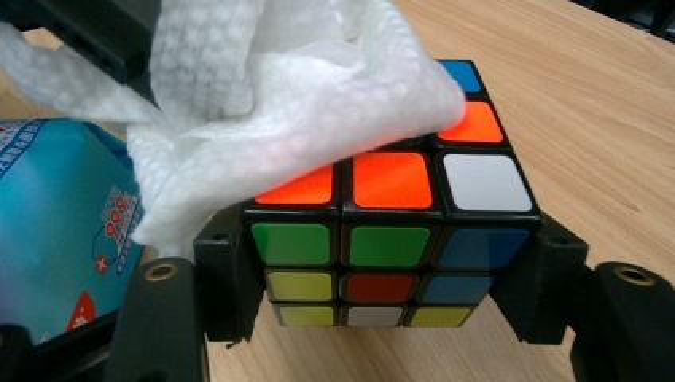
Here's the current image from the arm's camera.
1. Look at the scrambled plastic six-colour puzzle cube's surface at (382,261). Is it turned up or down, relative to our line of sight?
down
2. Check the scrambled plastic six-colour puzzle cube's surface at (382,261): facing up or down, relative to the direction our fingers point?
down
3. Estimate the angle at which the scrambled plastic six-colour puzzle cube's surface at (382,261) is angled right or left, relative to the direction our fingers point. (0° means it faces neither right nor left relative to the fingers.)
left by 1 deg
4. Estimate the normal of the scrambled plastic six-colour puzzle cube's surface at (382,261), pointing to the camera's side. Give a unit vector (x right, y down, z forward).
x=-0.02, y=0.72, z=-0.70
